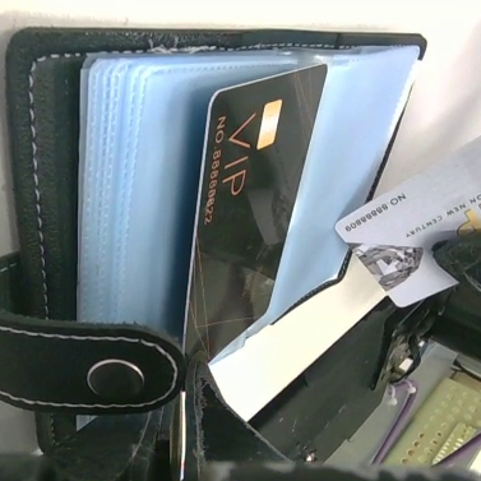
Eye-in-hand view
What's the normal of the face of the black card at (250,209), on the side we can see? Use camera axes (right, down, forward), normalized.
x=0.80, y=0.39, z=-0.45

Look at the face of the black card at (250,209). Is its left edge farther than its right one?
no

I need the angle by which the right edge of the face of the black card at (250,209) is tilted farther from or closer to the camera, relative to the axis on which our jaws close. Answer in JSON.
{"direction": "farther", "degrees": 51}

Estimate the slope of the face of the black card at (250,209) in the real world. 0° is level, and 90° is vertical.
6 degrees

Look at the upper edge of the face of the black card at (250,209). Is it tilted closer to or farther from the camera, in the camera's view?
closer

